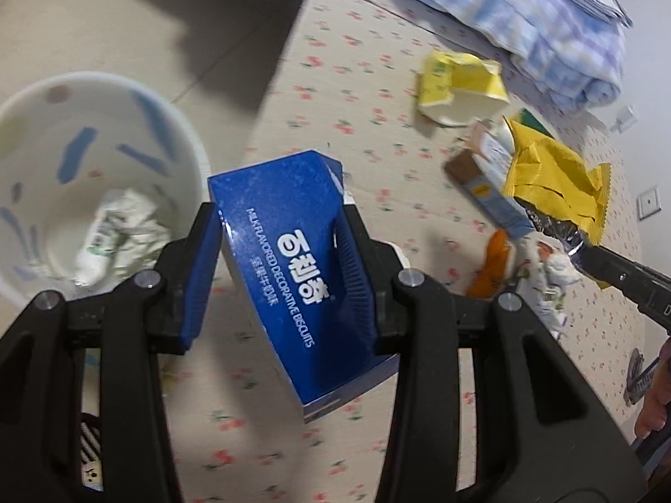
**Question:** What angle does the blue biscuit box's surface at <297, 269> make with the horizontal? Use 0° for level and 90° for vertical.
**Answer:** 11°.

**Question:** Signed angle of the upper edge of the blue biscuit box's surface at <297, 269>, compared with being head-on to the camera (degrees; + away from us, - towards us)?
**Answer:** 15

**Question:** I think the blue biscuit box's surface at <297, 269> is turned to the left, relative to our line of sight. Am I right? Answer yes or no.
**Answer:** No.

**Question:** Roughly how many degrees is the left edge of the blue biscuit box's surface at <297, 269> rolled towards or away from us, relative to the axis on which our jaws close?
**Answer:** Towards by 7°.

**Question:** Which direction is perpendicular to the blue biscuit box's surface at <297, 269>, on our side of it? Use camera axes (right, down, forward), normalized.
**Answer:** x=0.28, y=-0.31, z=-0.91

